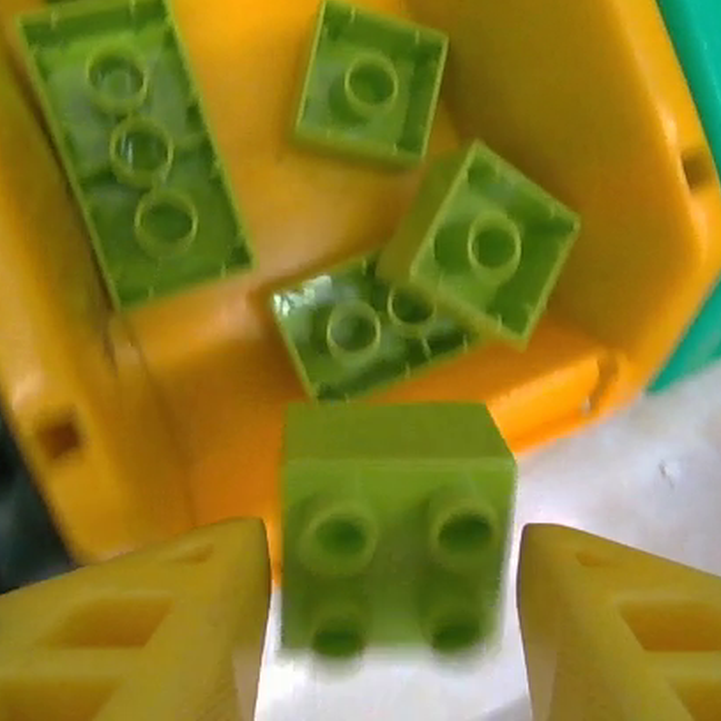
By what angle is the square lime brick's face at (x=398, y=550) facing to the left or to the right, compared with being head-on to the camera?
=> right by 5 deg
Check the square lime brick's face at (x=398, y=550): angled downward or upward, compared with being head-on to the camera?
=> down
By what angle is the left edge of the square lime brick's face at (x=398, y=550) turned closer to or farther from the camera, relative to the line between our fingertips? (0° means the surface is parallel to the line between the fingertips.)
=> closer by 4 deg
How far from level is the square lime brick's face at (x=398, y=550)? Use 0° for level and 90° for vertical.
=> 18 deg
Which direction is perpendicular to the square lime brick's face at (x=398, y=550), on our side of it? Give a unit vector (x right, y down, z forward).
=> x=0.02, y=0.32, z=-0.95
